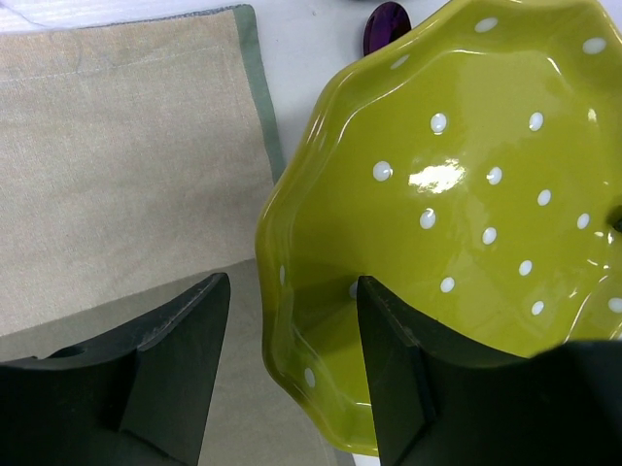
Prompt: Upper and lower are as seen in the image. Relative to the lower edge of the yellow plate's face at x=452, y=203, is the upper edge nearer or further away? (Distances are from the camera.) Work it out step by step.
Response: Normal (right, down, forward): (0.30, 0.23, -0.92)
Result: Nearer

